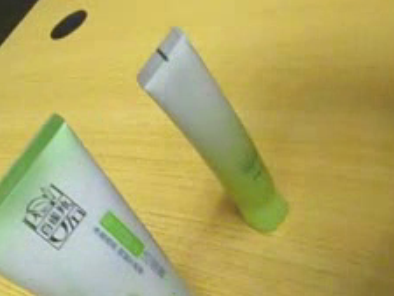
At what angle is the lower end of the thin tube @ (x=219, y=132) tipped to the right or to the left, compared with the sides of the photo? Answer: right by 35°
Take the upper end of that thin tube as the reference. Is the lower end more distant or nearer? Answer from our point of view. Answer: more distant
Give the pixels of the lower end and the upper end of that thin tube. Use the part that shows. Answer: (x=280, y=227) and (x=149, y=43)
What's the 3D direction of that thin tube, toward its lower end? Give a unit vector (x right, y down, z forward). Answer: x=0.40, y=0.56, z=0.72
